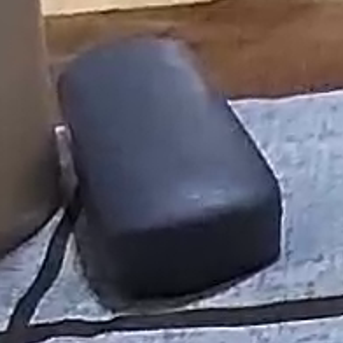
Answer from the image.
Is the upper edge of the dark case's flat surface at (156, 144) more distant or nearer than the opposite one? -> more distant
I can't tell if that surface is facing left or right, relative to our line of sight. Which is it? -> left
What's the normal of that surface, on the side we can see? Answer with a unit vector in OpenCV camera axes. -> x=-0.15, y=-0.87, z=-0.46
